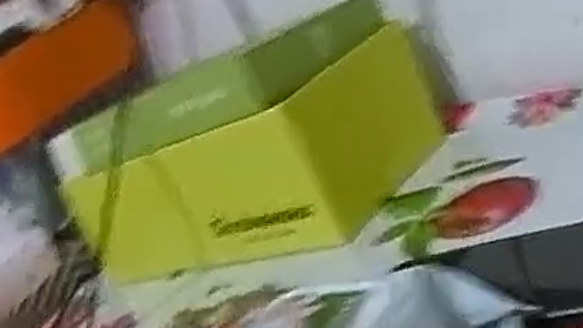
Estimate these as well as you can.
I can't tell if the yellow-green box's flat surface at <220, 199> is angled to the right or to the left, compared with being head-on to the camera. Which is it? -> left
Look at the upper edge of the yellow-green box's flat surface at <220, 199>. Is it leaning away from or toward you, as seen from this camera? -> toward
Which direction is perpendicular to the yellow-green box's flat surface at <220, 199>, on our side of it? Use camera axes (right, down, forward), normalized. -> (-0.54, 0.49, -0.69)
